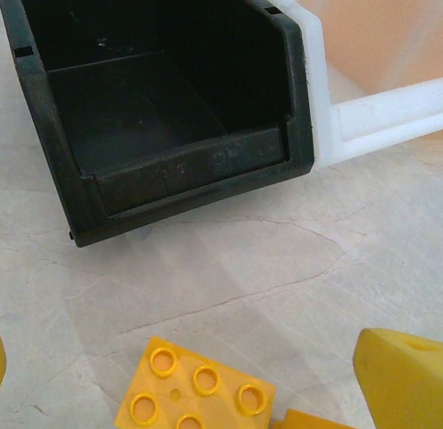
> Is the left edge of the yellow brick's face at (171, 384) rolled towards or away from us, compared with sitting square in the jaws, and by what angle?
3° towards.
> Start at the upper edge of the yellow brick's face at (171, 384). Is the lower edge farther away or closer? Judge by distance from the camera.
Closer.
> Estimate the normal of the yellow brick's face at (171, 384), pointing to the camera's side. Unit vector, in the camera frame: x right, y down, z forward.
(0.15, -0.66, -0.73)
